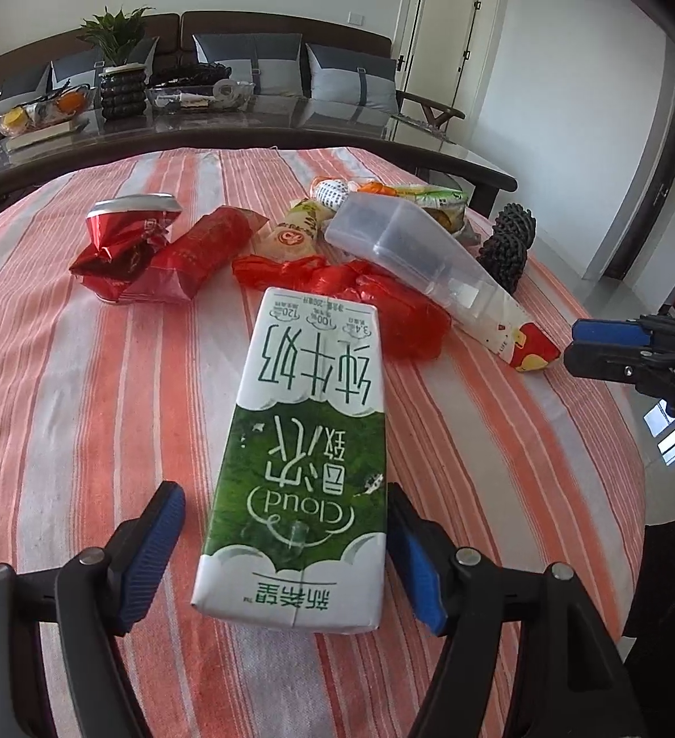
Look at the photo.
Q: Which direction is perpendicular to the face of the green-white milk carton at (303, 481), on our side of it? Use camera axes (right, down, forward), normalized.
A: (0.23, -0.63, -0.74)
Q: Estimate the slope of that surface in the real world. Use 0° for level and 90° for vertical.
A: 1 degree
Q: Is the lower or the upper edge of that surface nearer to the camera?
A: The lower edge
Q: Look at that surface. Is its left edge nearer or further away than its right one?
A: Nearer
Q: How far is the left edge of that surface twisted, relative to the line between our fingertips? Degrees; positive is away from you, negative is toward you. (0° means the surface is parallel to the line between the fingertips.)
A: -5
